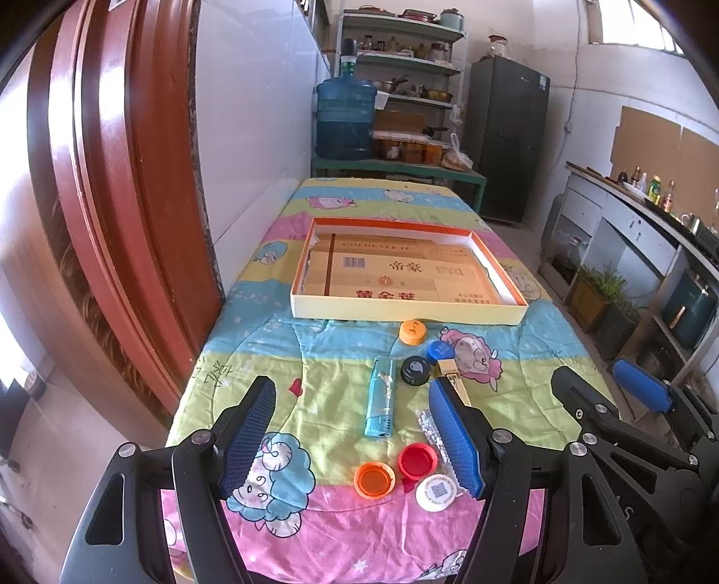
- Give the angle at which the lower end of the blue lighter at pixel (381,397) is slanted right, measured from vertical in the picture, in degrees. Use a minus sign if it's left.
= -6
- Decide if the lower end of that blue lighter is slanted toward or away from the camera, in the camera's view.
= toward
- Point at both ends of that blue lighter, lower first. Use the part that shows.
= (377,437) and (385,357)
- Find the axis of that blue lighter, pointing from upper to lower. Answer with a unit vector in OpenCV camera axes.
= x=-0.13, y=0.60, z=-0.79
